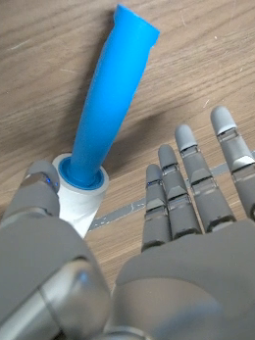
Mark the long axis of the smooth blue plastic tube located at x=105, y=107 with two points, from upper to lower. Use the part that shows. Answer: x=138, y=16 and x=77, y=186
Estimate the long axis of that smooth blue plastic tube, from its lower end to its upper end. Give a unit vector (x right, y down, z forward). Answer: x=0.40, y=-0.76, z=-0.51
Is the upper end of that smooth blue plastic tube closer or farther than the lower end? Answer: Closer
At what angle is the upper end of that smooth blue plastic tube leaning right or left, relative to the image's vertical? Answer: 20° right
